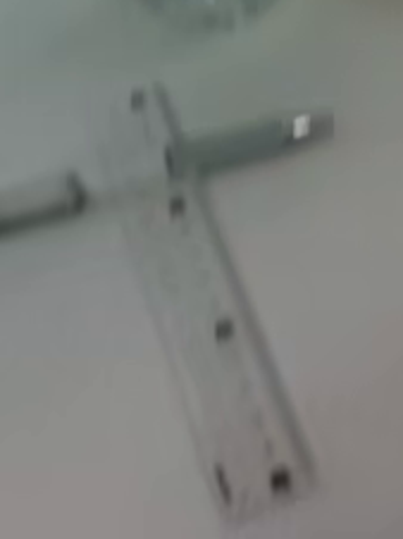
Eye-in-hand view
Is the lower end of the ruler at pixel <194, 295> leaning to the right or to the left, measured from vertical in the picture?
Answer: right
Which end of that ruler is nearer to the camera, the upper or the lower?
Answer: lower
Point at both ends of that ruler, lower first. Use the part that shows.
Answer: <274, 512> and <120, 96>
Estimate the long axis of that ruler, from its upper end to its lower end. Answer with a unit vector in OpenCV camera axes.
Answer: [0.26, 0.70, -0.66]
